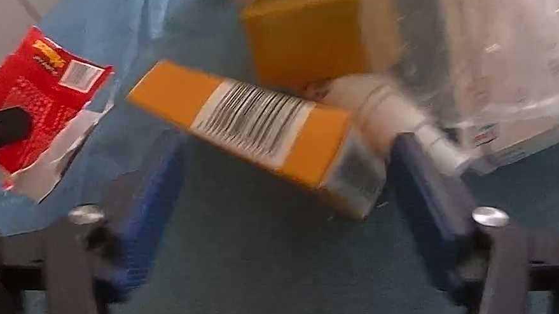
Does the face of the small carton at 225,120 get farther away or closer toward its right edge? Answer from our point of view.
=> closer
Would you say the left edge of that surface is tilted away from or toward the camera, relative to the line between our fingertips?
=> away from the camera
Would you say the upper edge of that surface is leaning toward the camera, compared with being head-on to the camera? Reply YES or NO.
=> NO
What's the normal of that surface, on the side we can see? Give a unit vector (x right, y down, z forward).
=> (-0.38, -0.44, -0.81)
